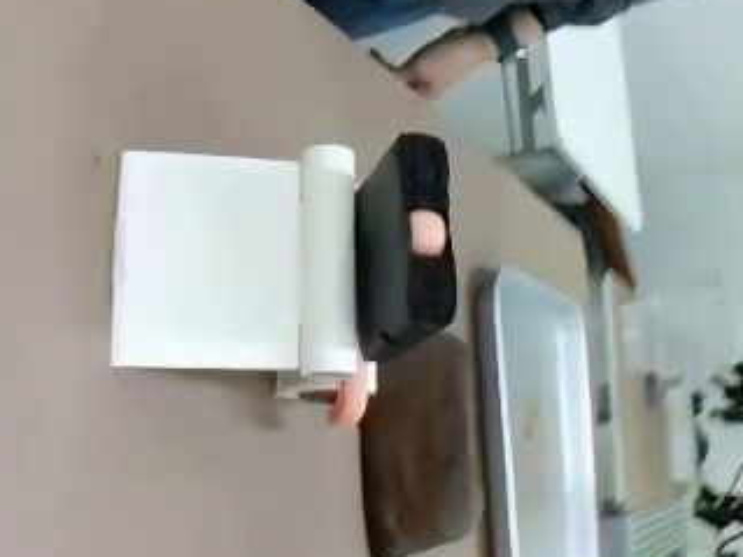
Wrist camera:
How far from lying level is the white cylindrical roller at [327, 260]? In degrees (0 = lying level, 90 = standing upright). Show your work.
Ends: upper [329, 145]; lower [326, 376]
Axis, lower to upper (right, down, forward): [0.00, -0.97, 0.23]
Up: [0.87, -0.13, -0.47]
Result: 1°
